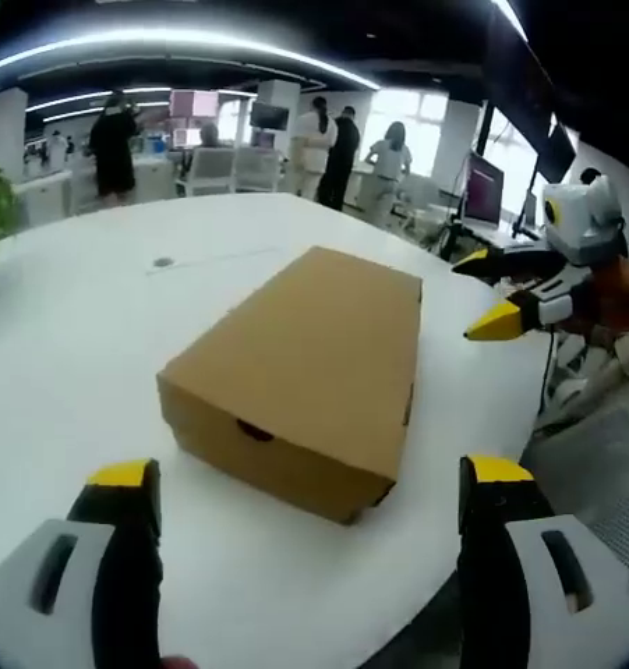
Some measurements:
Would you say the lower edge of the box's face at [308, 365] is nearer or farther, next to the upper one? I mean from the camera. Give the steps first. Normal (right, down, forward): (0.17, -0.79, -0.58)
Result: Nearer
